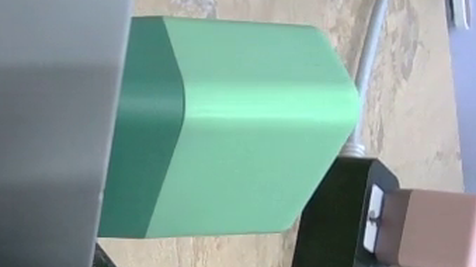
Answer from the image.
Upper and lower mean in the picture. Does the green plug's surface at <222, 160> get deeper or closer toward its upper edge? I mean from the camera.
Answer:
closer
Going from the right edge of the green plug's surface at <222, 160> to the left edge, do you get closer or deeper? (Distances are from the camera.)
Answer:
closer
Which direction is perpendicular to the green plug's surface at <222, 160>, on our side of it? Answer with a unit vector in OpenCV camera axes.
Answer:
[0.31, 0.68, -0.67]
